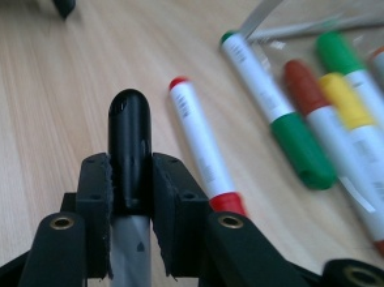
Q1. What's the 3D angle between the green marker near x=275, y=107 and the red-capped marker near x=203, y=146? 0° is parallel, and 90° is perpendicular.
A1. 2 degrees

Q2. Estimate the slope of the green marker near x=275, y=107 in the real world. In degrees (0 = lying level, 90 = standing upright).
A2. 1 degree

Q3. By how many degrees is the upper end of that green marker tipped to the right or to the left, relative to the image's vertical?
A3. 32 degrees to the left

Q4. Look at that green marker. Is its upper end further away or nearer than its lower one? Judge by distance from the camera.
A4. further away

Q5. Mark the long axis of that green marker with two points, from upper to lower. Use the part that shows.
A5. x=227, y=32 and x=326, y=188

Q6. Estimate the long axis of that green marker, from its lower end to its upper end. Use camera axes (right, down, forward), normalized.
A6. (-0.32, -0.82, 0.48)

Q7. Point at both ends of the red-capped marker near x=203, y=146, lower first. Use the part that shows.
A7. x=230, y=219 and x=177, y=77

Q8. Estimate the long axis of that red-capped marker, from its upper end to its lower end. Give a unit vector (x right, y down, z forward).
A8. (0.28, 0.82, -0.49)

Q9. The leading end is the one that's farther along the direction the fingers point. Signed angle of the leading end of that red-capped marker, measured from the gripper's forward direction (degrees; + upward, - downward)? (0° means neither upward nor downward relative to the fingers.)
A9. 41

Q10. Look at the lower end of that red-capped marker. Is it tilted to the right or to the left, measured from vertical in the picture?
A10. to the right

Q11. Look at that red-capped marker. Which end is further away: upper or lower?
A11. the upper end

